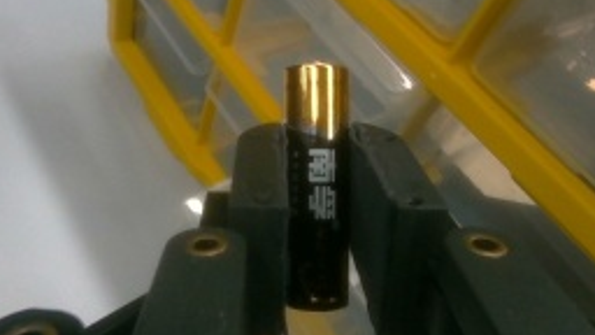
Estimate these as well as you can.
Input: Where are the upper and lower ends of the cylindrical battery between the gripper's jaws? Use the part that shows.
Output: <318, 63> and <322, 310>
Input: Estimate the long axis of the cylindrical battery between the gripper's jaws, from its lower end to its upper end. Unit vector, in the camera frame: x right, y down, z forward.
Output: (-0.01, -1.00, 0.08)
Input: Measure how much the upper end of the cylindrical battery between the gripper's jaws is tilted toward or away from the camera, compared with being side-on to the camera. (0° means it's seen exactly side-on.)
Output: Away from the camera by 3°
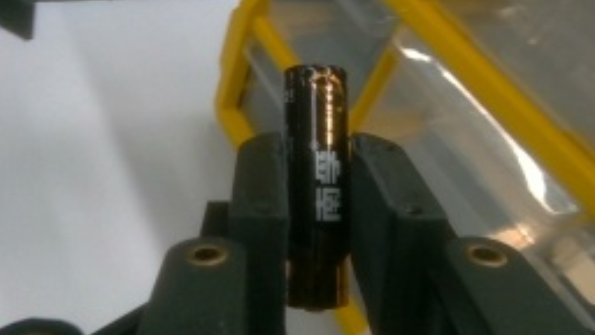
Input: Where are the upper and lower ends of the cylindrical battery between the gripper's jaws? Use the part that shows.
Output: <320, 65> and <318, 308>
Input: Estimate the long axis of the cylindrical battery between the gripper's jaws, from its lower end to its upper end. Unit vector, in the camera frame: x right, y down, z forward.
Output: (0.02, -0.98, 0.21)
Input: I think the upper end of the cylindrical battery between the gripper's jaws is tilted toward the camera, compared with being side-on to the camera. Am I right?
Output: No
